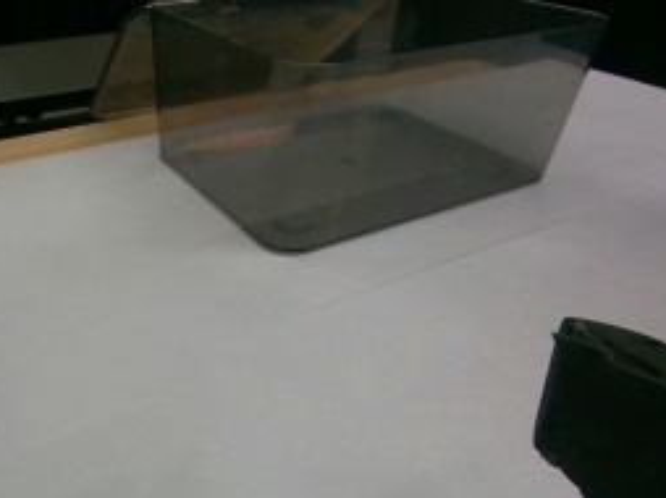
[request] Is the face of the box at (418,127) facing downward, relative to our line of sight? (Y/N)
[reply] Y
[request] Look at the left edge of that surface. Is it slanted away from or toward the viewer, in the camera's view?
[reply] toward
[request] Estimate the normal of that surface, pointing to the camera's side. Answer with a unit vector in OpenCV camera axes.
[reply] [0.61, 0.49, -0.62]
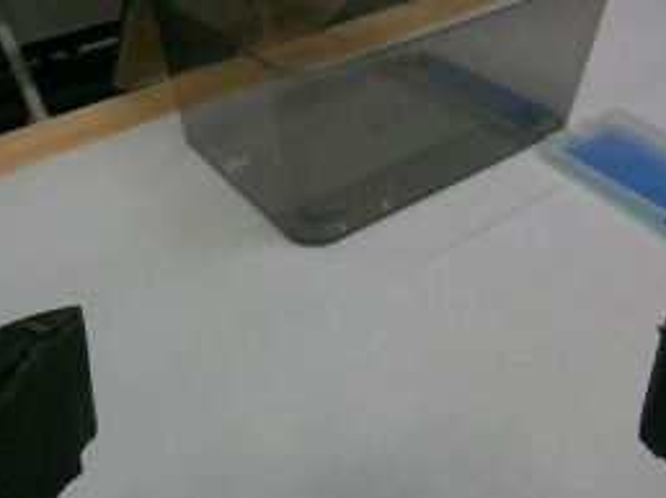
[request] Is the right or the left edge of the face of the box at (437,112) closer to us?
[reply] left
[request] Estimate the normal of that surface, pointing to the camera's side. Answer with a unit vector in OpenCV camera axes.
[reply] [0.58, 0.54, -0.61]
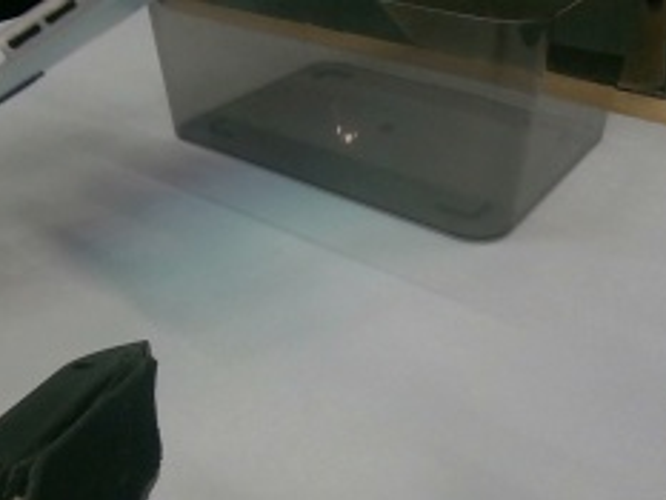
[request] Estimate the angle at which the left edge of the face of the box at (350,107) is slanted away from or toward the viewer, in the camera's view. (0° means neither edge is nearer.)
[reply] away by 38 deg
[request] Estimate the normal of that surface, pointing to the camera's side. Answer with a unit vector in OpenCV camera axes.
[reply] [-0.60, 0.46, -0.65]
